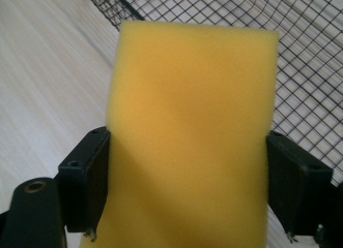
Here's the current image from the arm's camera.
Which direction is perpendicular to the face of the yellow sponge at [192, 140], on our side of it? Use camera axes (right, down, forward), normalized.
[-0.03, -0.04, -1.00]
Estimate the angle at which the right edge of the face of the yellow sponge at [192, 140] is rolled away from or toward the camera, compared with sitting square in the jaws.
toward by 5 degrees
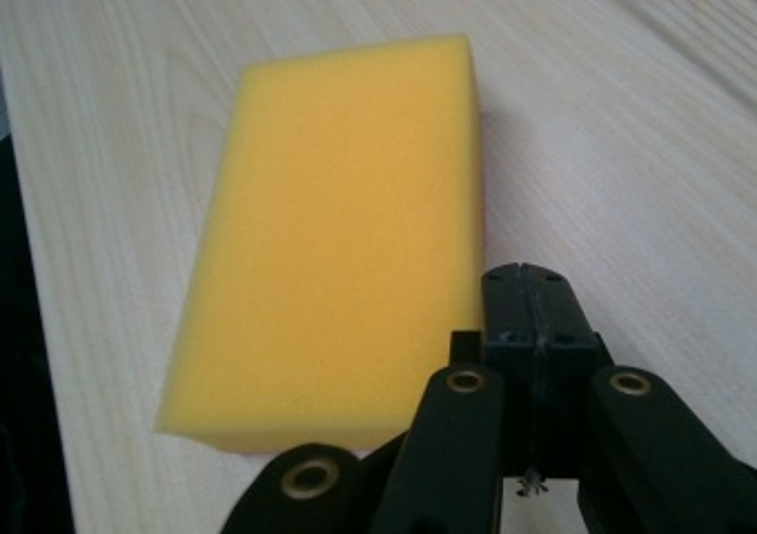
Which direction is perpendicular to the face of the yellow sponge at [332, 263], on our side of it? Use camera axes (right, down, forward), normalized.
[-0.31, -0.39, -0.87]
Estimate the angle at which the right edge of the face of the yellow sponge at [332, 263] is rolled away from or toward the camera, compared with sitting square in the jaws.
toward by 9 degrees
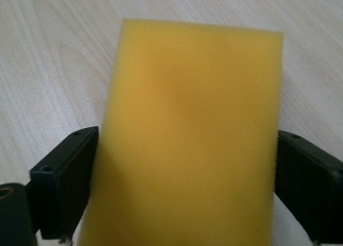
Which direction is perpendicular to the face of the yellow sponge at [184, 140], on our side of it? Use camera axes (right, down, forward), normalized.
[-0.02, -0.18, -0.98]
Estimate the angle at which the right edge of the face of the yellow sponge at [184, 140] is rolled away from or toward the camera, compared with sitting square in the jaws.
toward by 4 degrees
